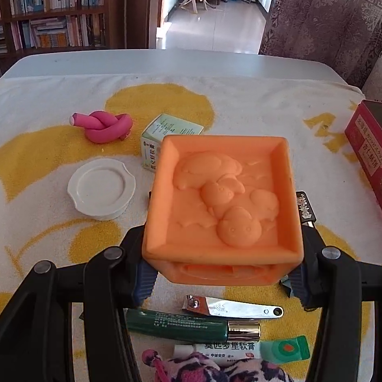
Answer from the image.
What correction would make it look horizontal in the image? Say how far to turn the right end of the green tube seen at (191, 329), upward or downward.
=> turn it upward by 6°
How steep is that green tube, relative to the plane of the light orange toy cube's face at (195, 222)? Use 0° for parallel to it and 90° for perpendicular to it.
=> 7°
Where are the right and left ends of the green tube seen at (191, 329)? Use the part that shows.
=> (260, 332) and (123, 317)
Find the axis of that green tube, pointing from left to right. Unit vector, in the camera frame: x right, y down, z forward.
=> x=0.99, y=0.14, z=-0.03
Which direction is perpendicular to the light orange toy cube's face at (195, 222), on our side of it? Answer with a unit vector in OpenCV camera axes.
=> x=-0.08, y=-0.50, z=-0.86
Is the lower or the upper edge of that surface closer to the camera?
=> the lower edge
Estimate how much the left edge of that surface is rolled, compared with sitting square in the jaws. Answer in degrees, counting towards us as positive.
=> 0
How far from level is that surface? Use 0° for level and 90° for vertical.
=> 10°
